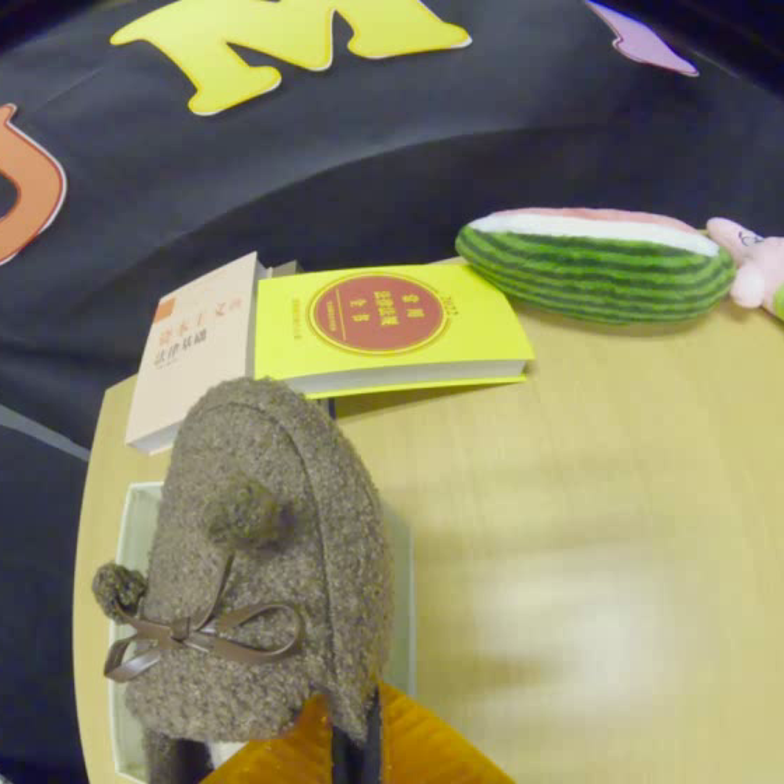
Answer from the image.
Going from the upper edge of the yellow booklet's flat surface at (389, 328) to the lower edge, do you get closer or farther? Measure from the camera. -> closer
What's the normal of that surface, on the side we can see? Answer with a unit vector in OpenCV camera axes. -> [0.02, -0.63, -0.78]
